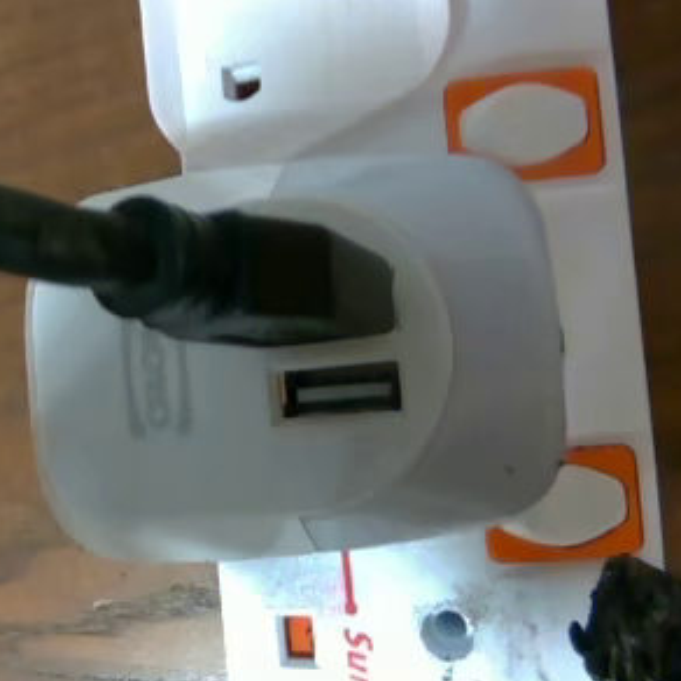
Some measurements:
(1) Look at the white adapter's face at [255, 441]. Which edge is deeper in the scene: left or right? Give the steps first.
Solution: Normal (right, down, forward): [-0.23, -0.01, -0.97]
Result: the left edge
